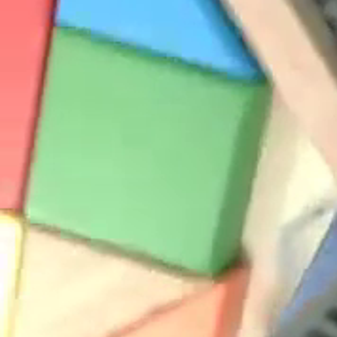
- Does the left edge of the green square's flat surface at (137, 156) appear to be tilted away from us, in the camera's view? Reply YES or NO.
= YES
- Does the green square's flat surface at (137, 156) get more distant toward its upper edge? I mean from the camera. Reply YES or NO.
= NO
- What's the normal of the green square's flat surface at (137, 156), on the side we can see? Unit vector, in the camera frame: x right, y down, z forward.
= x=-0.53, y=0.24, z=-0.82
